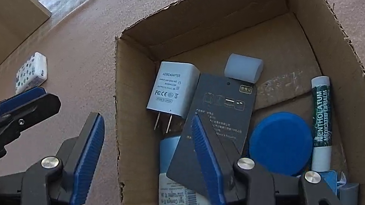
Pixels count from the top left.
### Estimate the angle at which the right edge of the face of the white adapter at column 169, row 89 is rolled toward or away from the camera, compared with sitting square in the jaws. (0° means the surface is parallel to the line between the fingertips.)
32 deg toward.

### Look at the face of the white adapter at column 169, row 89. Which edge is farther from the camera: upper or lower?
Upper.

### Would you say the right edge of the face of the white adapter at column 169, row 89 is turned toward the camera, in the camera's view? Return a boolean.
True

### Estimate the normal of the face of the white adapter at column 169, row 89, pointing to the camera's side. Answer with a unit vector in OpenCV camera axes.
(-0.40, -0.28, -0.88)

